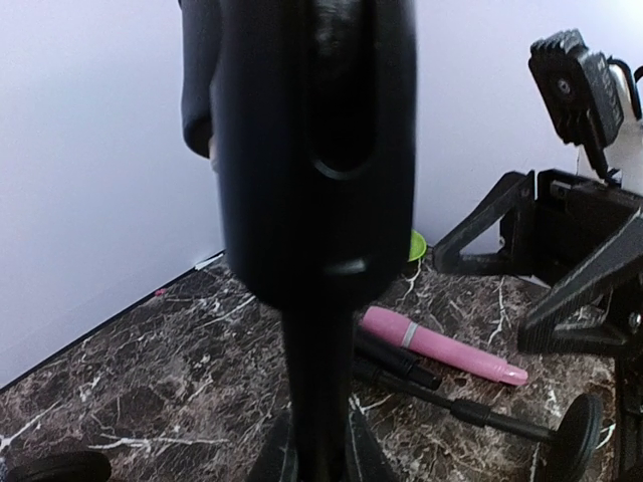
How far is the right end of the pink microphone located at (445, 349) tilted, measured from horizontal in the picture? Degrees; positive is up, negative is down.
-22
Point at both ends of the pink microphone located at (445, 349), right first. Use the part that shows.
(526, 381) and (364, 315)
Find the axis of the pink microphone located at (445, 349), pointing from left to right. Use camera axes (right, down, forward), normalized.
(0.86, 0.33, -0.38)
